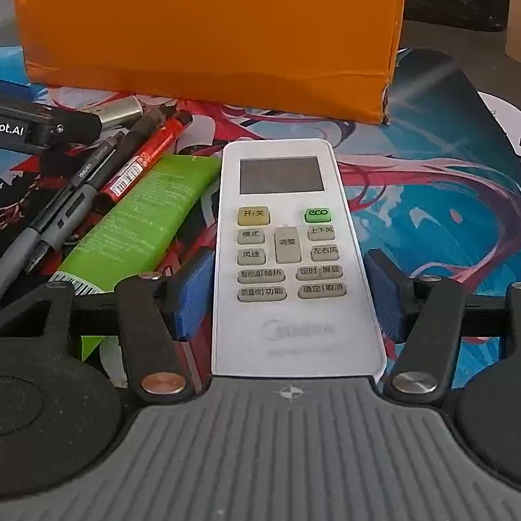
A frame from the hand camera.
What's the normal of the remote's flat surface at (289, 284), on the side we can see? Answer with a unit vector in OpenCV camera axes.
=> (-0.06, -0.70, -0.71)
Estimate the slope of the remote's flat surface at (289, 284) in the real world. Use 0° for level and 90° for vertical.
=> 5°
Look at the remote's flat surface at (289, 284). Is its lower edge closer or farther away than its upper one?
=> closer
